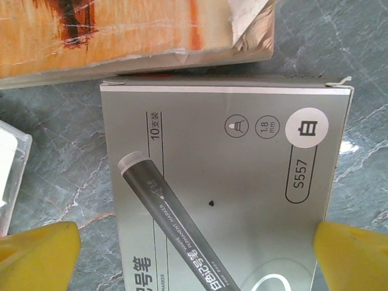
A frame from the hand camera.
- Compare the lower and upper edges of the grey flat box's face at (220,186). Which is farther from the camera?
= lower
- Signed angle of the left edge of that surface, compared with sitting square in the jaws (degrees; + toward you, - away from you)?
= -4
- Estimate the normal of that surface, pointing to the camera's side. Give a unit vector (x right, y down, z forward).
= [-0.09, 0.33, -0.94]
